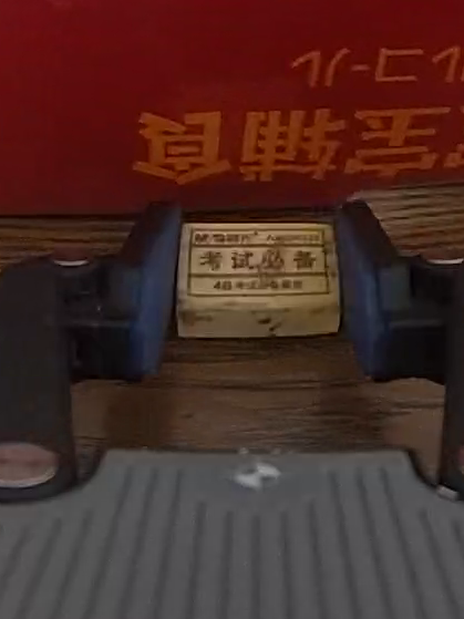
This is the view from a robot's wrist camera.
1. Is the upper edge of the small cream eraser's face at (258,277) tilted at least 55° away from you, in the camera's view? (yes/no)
no
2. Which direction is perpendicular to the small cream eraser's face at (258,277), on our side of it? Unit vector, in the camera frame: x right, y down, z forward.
[-0.03, -0.57, -0.82]
